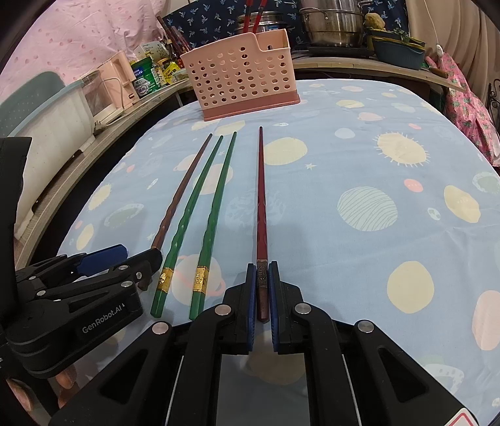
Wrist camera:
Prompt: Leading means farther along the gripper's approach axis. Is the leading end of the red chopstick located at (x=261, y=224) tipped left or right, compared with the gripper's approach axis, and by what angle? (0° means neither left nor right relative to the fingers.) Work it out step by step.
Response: Ends: upper (x=260, y=126); lower (x=263, y=322)
Axis, lower to upper (right, down, forward): [0.03, -0.73, 0.68]
Fingers: [0.06, -0.22, 0.97]
Result: 1 degree left

